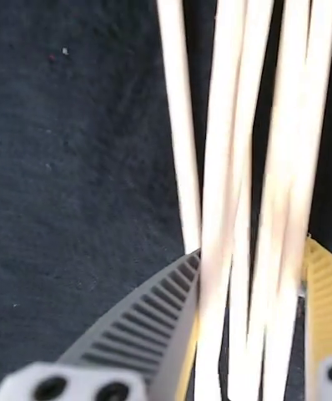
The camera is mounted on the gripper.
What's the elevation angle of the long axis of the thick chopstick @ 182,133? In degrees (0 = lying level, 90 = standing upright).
4 deg
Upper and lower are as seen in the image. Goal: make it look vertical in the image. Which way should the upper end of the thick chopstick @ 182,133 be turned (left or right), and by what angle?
turn it right by 5 deg
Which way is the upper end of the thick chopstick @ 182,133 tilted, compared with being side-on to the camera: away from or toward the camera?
toward
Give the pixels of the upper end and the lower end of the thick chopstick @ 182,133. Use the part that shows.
171,0 and 192,252
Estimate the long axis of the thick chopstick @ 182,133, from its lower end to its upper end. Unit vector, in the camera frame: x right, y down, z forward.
(-0.10, -0.95, -0.31)
